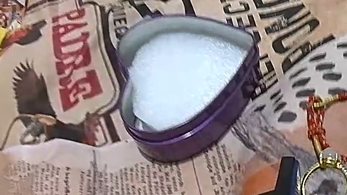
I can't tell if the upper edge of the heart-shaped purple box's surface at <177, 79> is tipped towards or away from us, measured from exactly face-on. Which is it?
Away from us.
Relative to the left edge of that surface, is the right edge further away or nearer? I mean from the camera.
Nearer.
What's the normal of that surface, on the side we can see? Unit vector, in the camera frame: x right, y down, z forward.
x=-0.28, y=-0.59, z=-0.76
